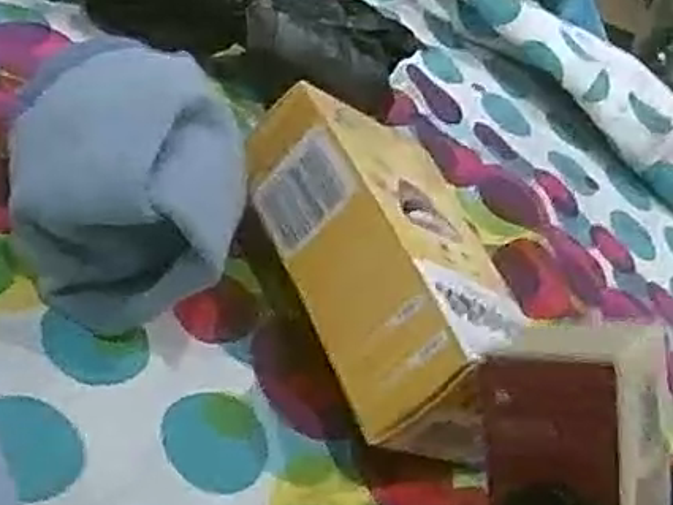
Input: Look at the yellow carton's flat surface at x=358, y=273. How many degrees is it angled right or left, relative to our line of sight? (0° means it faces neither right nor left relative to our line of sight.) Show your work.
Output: Normal (right, down, forward): x=-0.60, y=-0.24, z=-0.76
Result: Left by 37°
